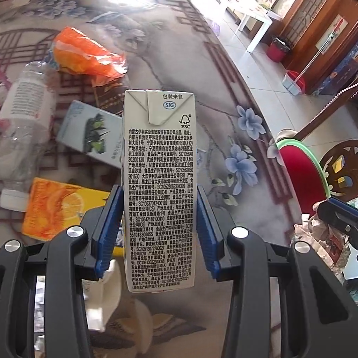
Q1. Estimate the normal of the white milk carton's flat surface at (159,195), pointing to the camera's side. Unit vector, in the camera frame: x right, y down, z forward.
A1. x=0.27, y=0.07, z=-0.96

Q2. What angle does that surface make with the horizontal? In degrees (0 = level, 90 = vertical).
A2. 25°.

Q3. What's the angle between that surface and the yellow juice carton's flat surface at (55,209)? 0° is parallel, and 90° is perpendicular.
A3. 24°.

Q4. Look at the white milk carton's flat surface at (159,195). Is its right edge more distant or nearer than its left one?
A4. More distant.

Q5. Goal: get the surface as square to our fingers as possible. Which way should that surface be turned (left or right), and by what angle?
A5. Turn it left by 10°.

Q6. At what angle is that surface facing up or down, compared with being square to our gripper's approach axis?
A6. Up by 22°.

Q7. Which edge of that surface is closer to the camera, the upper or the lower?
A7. Upper.

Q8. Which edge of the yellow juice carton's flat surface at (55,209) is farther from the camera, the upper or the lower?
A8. Upper.

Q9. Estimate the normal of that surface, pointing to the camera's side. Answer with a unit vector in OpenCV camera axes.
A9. x=0.36, y=-0.33, z=-0.88

